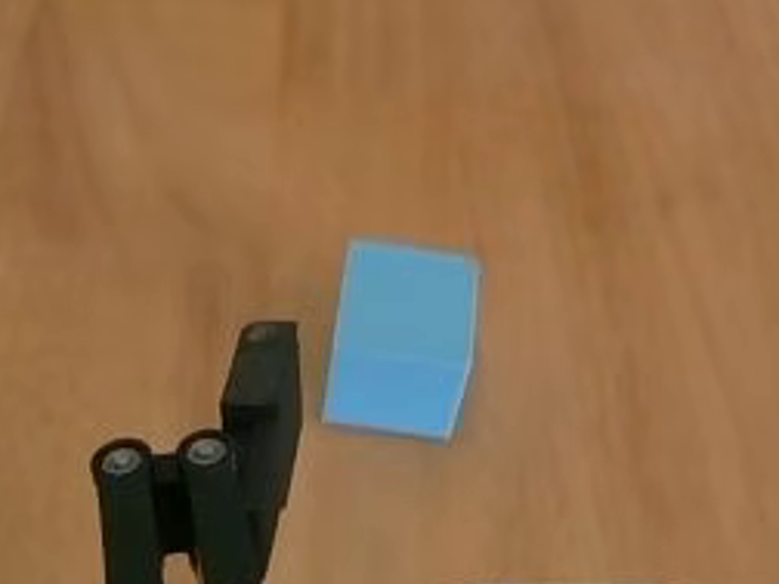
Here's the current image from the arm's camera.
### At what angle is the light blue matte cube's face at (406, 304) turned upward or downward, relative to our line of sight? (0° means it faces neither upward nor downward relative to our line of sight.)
upward by 37°

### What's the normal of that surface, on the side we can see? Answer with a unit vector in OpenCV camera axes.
(0.12, -0.60, -0.79)

